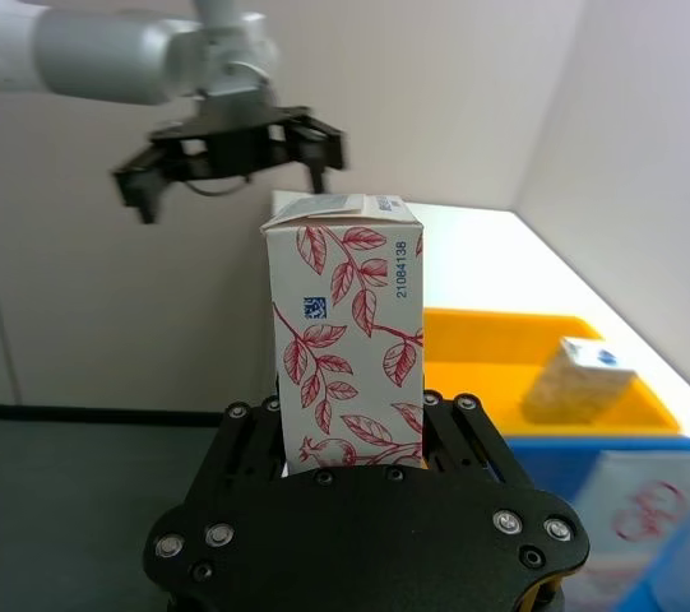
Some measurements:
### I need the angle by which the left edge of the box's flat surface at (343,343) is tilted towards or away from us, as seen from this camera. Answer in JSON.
{"direction": "towards", "degrees": 1}

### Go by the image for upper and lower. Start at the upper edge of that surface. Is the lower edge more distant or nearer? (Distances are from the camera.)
More distant.

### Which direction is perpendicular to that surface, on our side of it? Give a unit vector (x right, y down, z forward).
x=0.03, y=0.29, z=-0.96

